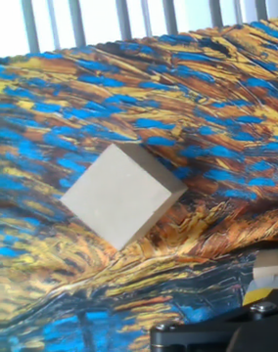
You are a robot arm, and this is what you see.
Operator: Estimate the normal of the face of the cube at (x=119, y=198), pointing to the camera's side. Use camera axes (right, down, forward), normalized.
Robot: x=-0.31, y=0.06, z=-0.95
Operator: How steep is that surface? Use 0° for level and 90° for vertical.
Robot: 0°
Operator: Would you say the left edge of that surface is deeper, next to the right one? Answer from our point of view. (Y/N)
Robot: Y
